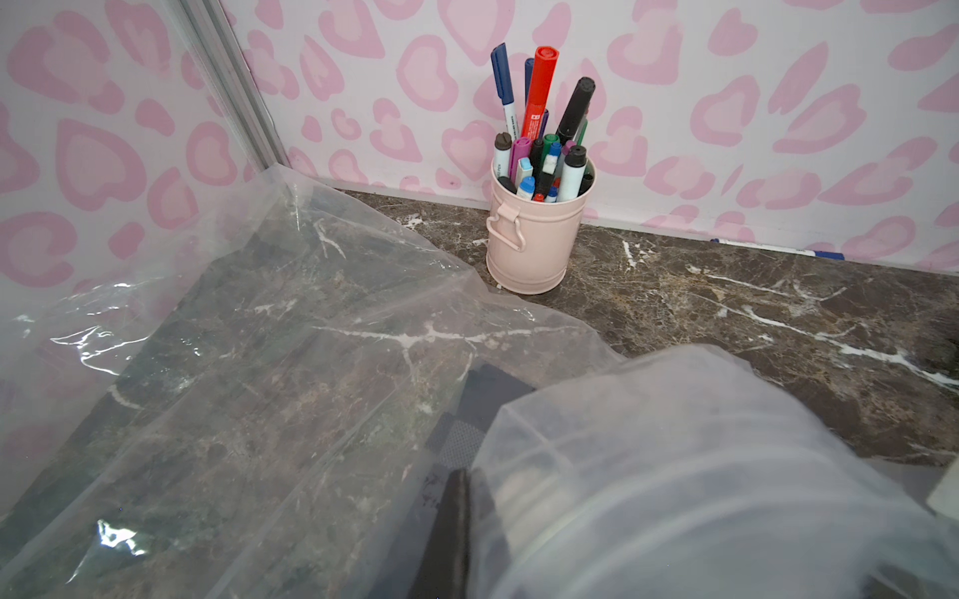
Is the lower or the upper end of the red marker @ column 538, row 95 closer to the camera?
Upper
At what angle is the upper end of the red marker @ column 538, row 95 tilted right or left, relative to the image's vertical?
Right by 11°
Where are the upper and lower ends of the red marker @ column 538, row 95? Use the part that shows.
column 547, row 46 and column 529, row 139
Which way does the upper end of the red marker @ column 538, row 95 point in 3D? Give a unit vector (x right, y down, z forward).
[0.07, -0.52, -0.85]
